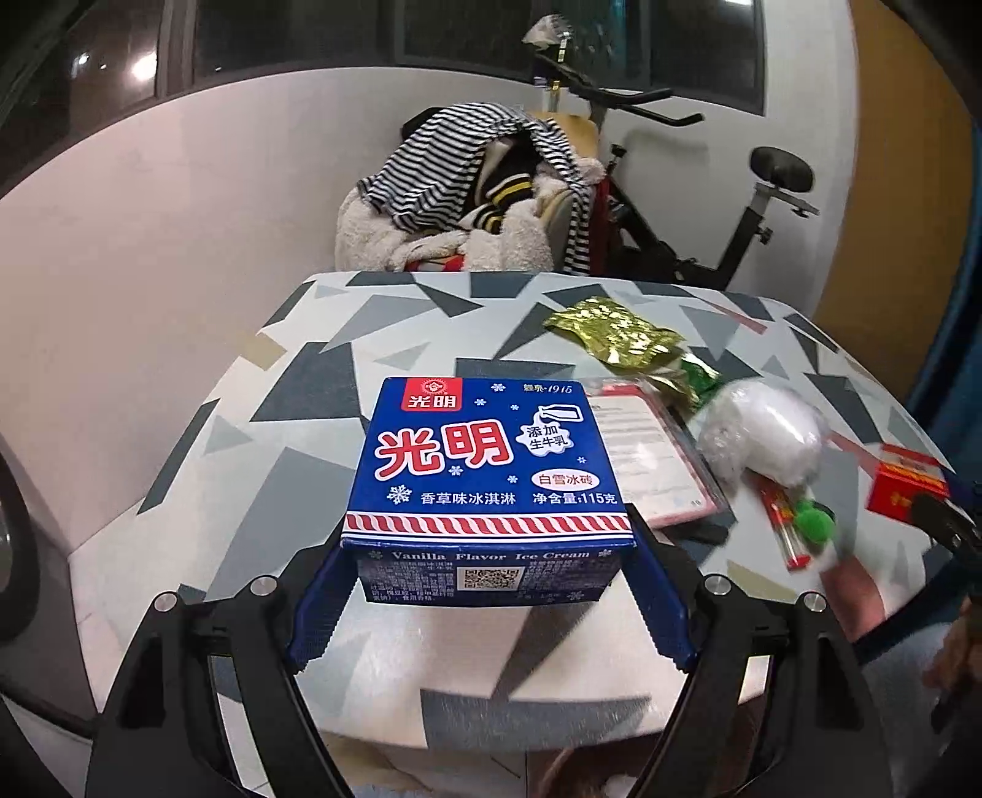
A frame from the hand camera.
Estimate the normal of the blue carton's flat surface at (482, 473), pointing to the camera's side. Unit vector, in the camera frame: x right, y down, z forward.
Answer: (0.04, -0.78, -0.62)
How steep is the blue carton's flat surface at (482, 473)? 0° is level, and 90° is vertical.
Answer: 2 degrees.
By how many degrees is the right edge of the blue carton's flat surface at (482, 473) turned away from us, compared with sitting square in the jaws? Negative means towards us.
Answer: 1
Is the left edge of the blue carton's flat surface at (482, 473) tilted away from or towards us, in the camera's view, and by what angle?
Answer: Towards by 2 degrees.
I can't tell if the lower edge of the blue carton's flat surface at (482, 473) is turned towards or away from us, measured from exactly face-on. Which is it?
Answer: Towards.
